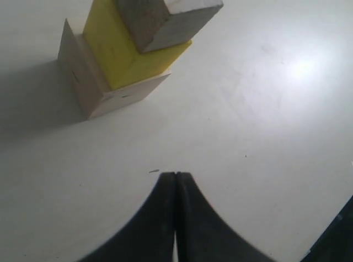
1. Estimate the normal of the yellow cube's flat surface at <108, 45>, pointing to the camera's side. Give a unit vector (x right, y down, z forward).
[-0.74, 0.40, -0.55]
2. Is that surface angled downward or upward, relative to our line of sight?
down
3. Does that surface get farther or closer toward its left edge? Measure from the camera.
farther
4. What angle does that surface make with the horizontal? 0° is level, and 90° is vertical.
88°
